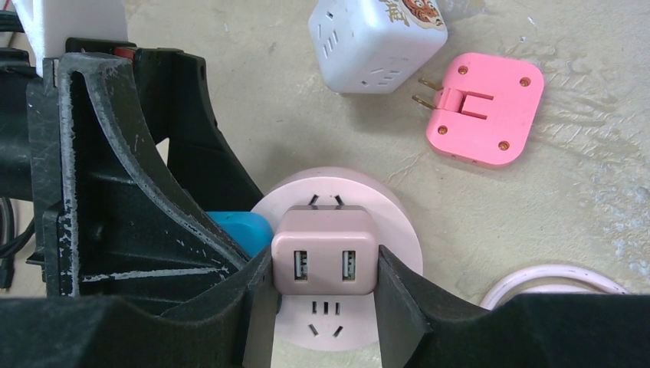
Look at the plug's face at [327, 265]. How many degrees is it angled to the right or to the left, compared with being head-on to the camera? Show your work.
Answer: Normal (right, down, forward): [-0.03, 0.22, -0.97]
Result: 1 degree to the left
